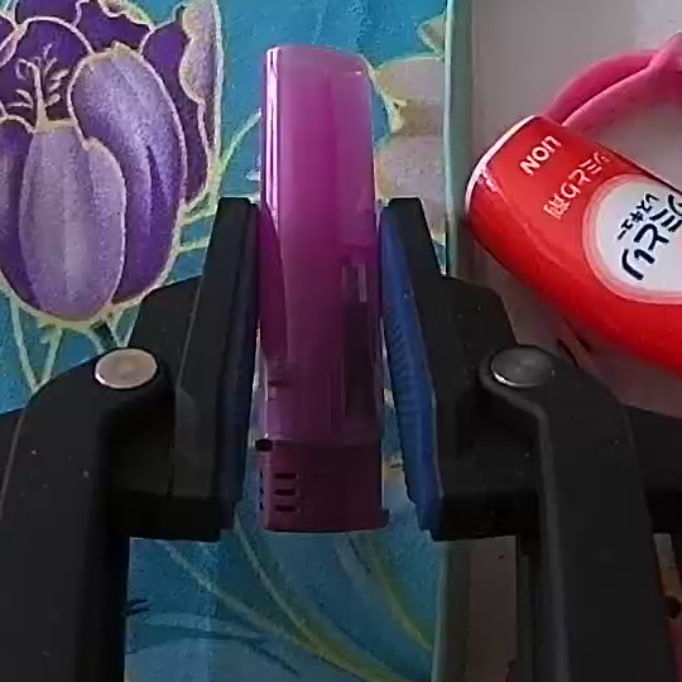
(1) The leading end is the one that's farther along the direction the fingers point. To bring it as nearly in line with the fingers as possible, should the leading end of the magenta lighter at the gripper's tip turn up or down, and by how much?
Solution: turn it down by 42°
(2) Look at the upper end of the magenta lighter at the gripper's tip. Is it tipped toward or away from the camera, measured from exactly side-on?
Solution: away from the camera
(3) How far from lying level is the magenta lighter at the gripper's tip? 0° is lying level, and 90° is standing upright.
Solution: 1°
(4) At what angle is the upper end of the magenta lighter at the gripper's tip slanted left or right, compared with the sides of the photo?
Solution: 0°
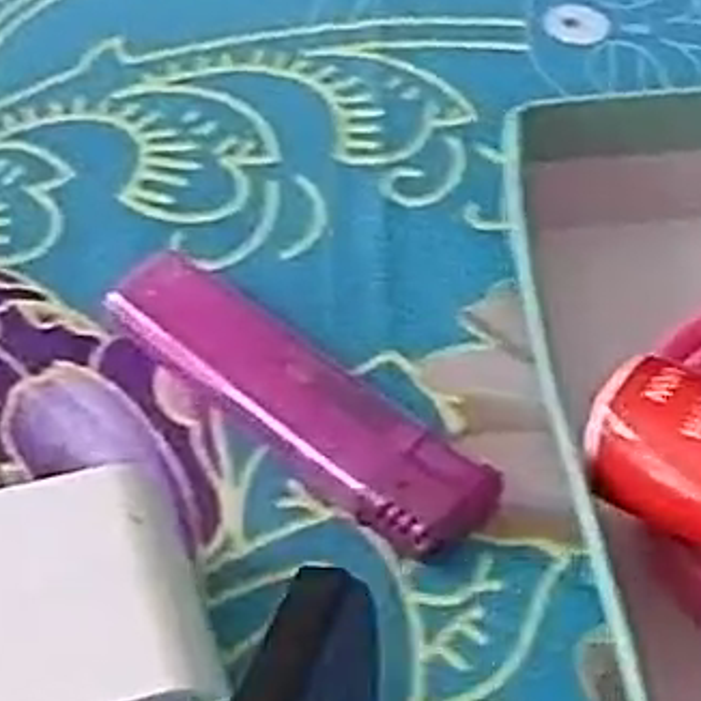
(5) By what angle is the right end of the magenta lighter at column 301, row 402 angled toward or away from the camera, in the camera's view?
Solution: toward the camera by 33°
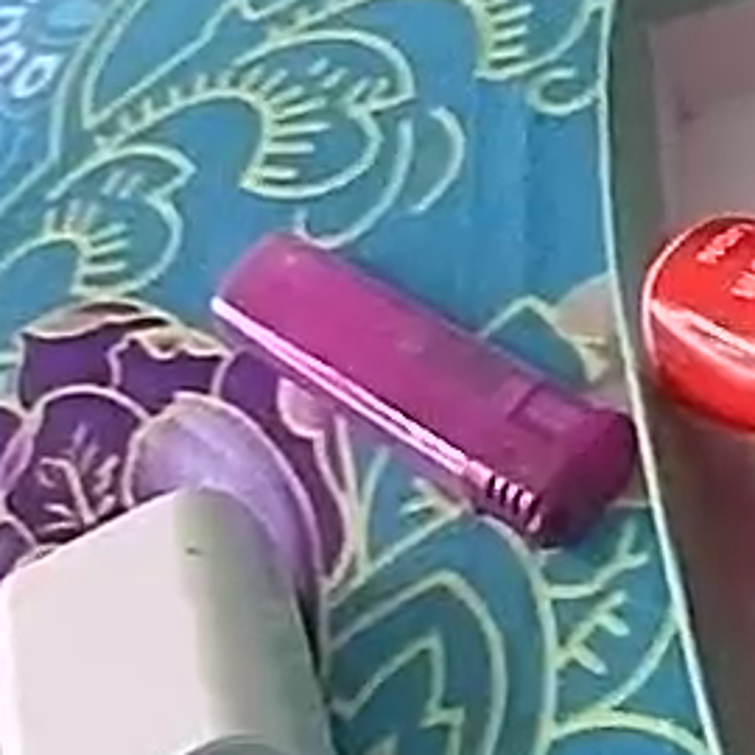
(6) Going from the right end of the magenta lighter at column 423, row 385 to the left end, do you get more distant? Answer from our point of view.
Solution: yes
